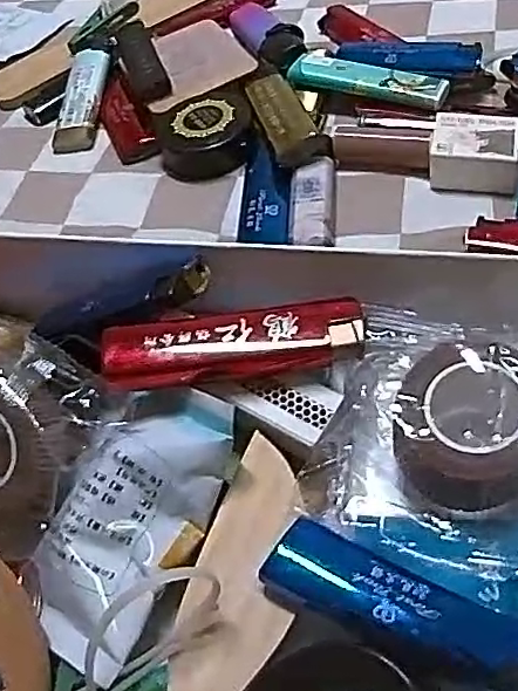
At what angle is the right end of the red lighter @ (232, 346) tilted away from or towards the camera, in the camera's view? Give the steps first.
Ends: right (365, 325); left (98, 362)
Axis, left to right (right, down, forward): [0.99, -0.15, -0.03]
Result: 4 degrees towards
